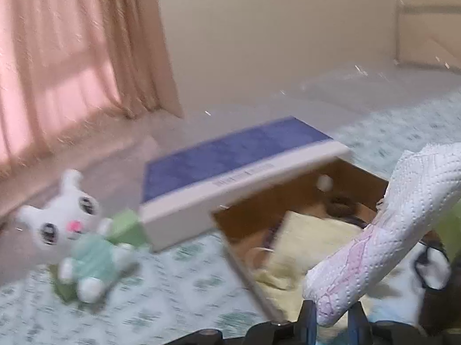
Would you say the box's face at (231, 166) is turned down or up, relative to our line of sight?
up
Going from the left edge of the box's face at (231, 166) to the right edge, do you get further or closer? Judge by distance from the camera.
closer
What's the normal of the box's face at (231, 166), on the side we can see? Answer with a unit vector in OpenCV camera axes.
[-0.26, -0.88, -0.40]
